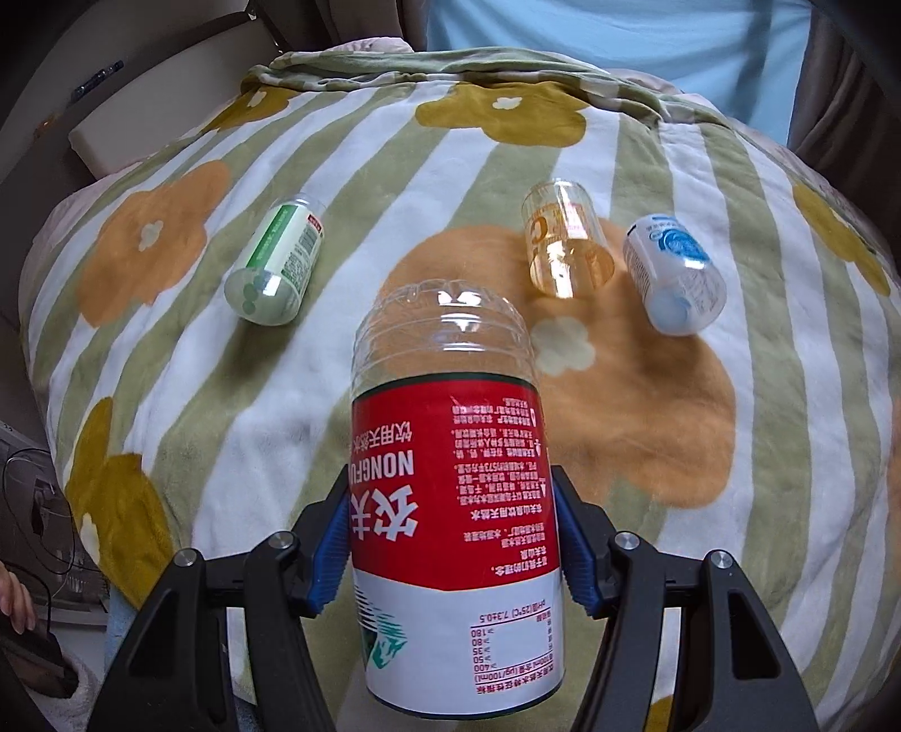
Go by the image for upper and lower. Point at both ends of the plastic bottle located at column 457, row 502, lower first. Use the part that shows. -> column 467, row 717 and column 446, row 279
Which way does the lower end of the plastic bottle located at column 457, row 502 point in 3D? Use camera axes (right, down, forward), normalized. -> (0.04, 0.91, -0.42)
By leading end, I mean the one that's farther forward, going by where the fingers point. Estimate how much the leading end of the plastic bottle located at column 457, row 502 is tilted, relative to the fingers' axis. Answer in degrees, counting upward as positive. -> 52
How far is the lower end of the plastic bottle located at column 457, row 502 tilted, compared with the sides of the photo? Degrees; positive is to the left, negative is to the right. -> -3
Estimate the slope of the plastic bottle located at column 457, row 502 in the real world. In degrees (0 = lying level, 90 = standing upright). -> 3°
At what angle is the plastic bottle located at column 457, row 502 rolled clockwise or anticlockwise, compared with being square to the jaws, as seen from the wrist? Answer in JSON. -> {"direction": "anticlockwise", "degrees": 3}
